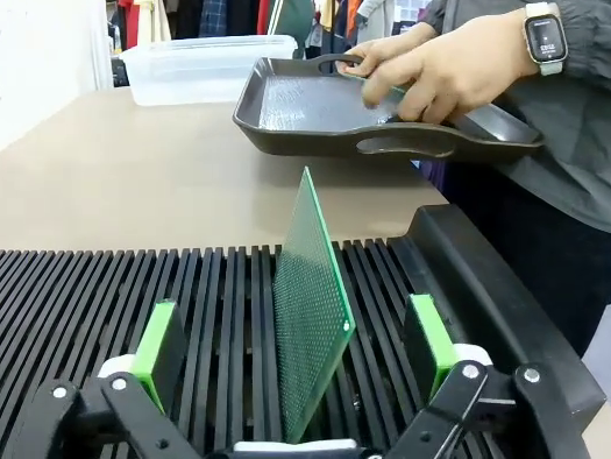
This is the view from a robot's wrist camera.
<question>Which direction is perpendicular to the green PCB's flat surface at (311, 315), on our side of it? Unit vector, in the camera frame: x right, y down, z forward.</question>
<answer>x=-0.96, y=-0.16, z=-0.22</answer>
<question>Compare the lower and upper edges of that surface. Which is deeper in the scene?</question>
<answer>upper</answer>
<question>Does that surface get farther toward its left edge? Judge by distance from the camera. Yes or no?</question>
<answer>yes</answer>
